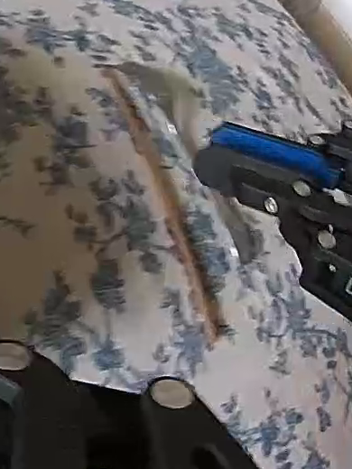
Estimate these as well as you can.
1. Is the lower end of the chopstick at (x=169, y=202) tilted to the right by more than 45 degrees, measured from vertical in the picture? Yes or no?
No
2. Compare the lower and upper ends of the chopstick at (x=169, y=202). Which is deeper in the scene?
Upper
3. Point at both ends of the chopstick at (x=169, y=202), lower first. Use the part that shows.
(x=215, y=341) and (x=108, y=67)
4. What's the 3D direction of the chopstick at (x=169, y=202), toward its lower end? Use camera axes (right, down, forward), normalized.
x=0.37, y=0.88, z=-0.30
